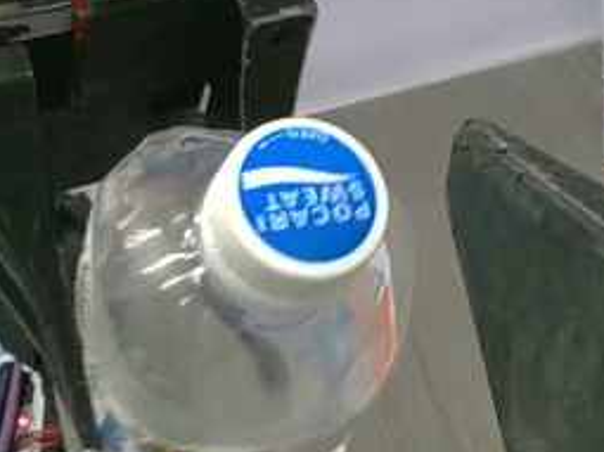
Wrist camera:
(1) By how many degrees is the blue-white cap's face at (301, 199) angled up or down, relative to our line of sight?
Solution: up by 18°
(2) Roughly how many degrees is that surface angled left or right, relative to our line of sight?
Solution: right by 13°
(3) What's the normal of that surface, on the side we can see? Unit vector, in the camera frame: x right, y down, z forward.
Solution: [0.21, -0.28, -0.94]
